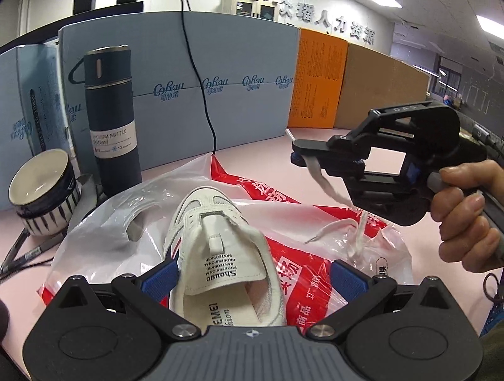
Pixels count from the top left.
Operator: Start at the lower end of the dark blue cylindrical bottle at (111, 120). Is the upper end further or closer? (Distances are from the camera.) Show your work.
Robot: Ends: upper (107, 47); lower (123, 193)
Axis, lower to upper (right, down, forward): x=0.10, y=-0.84, z=-0.54
Result: closer
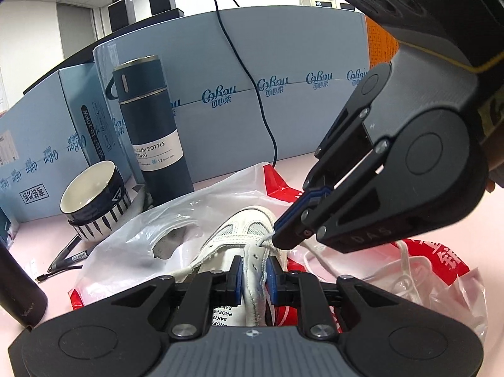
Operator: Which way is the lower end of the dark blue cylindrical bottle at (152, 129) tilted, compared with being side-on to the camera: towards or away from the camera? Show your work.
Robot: Ends: lower (173, 199); upper (136, 59)
Axis, upper to lower (right, down, forward): x=0.12, y=0.86, z=0.50
Result: away
